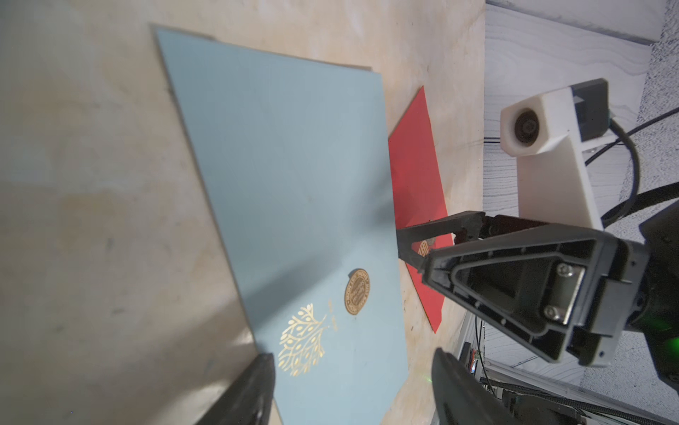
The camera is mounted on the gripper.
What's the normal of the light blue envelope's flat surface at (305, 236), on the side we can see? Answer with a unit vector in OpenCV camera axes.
[0.77, 0.06, -0.64]
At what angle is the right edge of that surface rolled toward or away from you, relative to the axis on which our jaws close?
Away by 52°
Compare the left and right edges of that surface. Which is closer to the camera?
Left
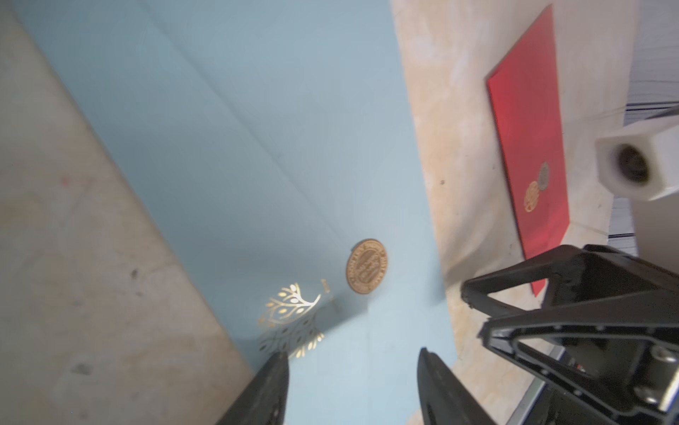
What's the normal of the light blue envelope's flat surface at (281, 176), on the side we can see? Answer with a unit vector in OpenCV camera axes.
[0.53, 0.12, -0.84]
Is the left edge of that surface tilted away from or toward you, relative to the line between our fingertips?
Toward
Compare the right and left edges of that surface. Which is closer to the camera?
Left
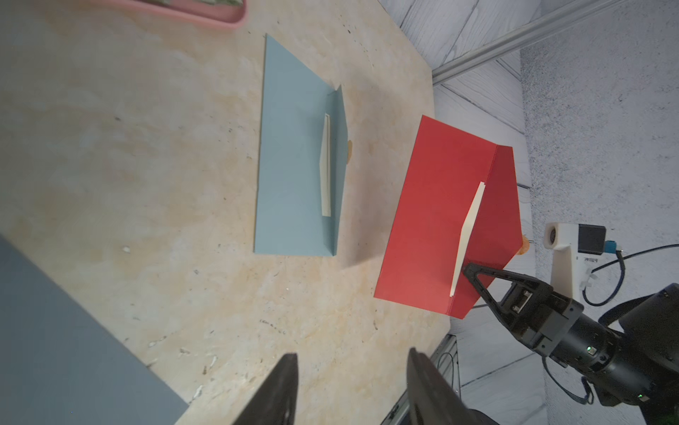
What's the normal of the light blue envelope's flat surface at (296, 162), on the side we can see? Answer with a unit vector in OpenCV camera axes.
[0.76, -0.08, -0.65]
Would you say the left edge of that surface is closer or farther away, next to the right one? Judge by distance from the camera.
Closer
